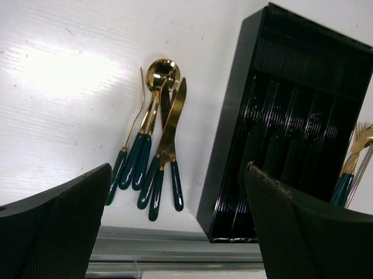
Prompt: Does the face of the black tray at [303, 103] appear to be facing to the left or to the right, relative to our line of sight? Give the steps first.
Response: Normal (right, down, forward): [0.26, 0.28, -0.92]
Result: Right

